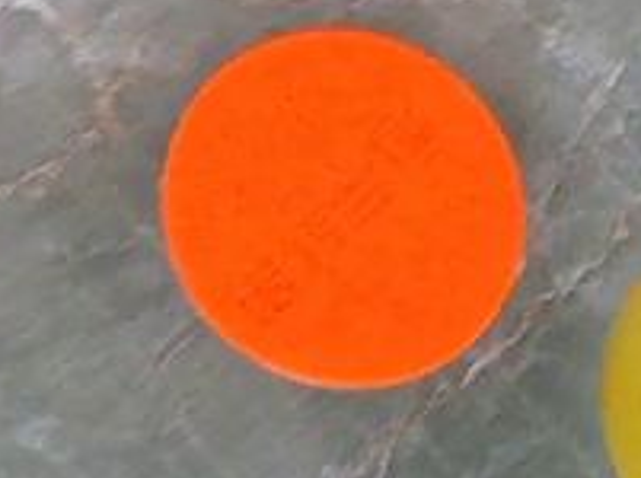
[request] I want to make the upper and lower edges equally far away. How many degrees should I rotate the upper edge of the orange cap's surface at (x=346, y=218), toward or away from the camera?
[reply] turn it away from the camera by 7°
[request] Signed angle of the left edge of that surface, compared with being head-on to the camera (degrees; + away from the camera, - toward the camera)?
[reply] 1
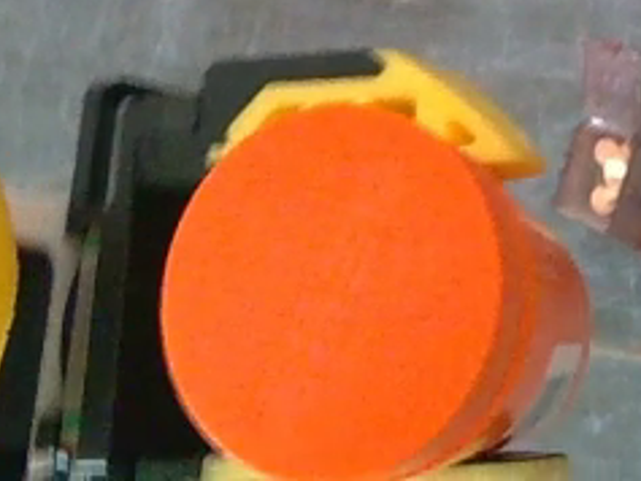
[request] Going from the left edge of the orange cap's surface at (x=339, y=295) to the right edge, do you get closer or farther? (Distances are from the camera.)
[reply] closer
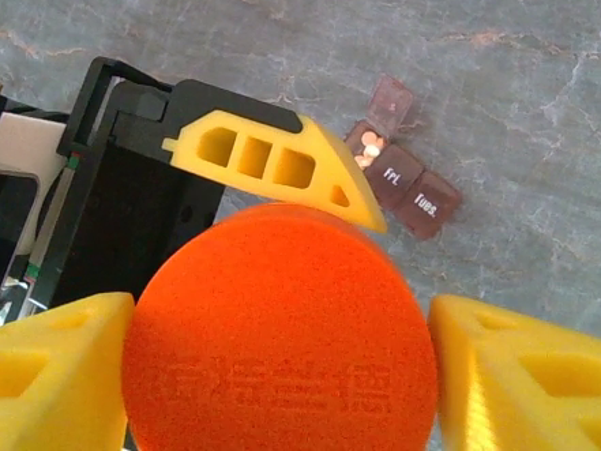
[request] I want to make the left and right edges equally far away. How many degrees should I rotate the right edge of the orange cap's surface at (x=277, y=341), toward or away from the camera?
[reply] turn it away from the camera by 5°
